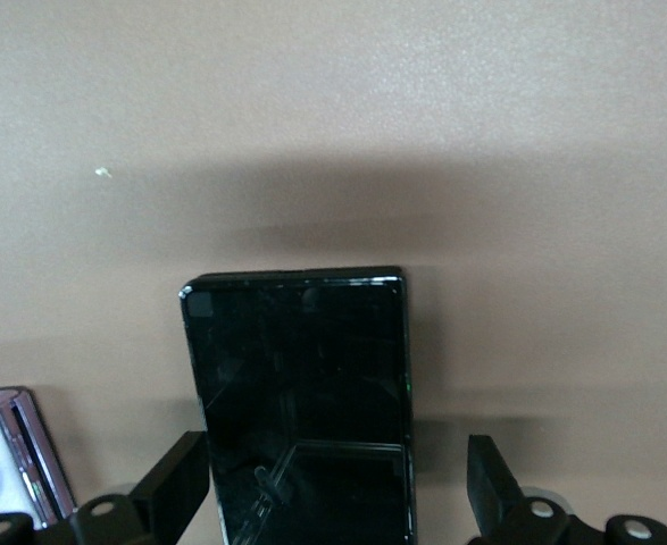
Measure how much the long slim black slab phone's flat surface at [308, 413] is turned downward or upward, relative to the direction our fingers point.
Down by 11°
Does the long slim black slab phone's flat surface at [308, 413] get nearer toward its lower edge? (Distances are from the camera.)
No
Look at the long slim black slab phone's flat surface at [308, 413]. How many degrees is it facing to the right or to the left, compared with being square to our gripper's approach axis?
Left by 6°
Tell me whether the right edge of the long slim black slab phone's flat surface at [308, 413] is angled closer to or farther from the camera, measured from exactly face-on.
Closer
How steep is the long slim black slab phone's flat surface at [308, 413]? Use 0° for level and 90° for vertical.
2°
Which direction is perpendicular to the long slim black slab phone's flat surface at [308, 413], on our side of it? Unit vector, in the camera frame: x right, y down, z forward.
x=-0.17, y=0.27, z=-0.95
